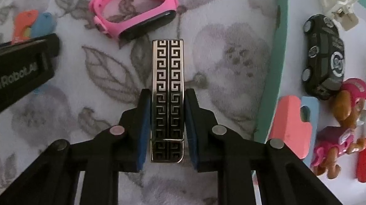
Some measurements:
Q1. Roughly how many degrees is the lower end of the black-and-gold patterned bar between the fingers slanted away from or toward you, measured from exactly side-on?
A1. away by 3°

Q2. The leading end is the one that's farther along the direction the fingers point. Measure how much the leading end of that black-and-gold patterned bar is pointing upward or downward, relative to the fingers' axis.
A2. up by 61°

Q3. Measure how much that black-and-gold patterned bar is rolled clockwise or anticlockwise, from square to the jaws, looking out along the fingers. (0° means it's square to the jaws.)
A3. 0°

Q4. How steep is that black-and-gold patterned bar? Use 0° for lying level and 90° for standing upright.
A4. 4°

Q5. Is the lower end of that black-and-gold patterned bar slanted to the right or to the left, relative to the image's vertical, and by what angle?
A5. 0°

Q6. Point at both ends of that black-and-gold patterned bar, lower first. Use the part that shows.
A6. (167, 163) and (167, 39)

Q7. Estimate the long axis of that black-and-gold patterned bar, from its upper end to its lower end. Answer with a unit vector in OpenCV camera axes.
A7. x=0.00, y=1.00, z=0.05

